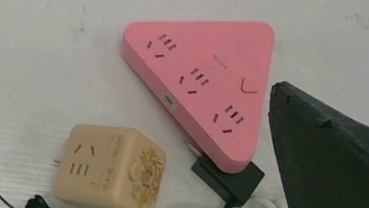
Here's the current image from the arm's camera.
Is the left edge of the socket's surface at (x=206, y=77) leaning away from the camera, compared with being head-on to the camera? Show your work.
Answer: Normal (right, down, forward): [0.15, -0.41, -0.90]
Result: no
